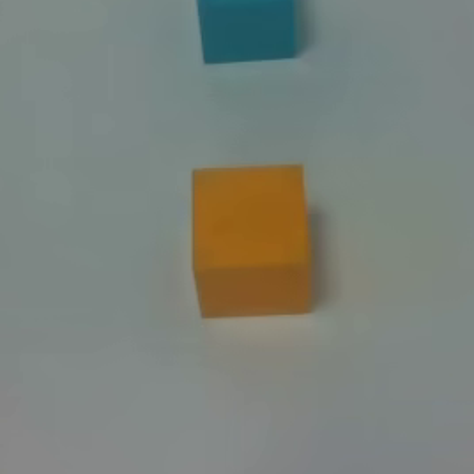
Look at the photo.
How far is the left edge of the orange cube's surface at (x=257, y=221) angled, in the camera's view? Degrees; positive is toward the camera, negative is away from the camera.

-2

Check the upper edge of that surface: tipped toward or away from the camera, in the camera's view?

Away from the camera.

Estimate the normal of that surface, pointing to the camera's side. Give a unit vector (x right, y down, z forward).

(-0.04, -0.48, -0.88)

